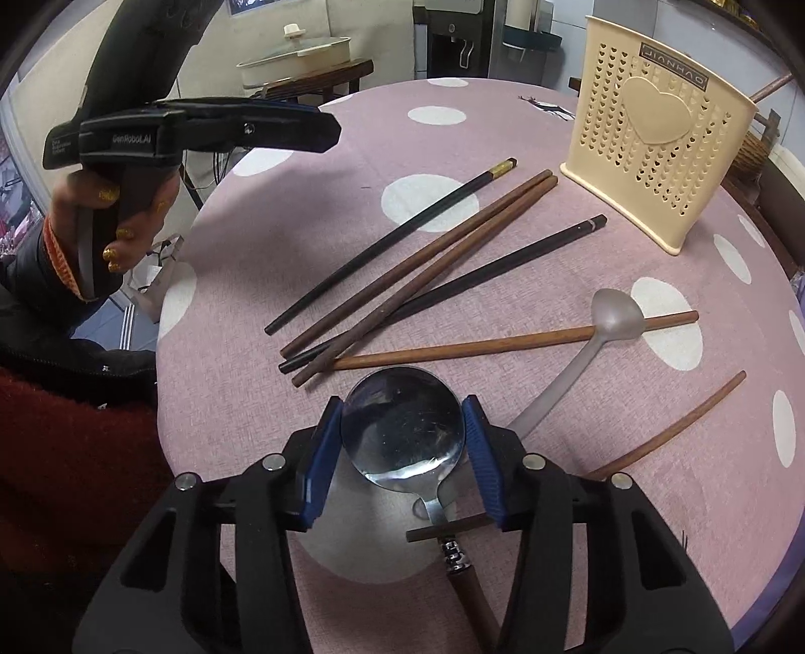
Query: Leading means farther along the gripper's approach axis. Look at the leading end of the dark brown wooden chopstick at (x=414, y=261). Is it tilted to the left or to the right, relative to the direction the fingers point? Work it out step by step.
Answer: Ends: right (x=551, y=174); left (x=282, y=356)
Axis, left to right (right, down, forward): (0.74, -0.58, 0.32)
Fingers: (0.00, -0.26, 0.96)
Result: To the right
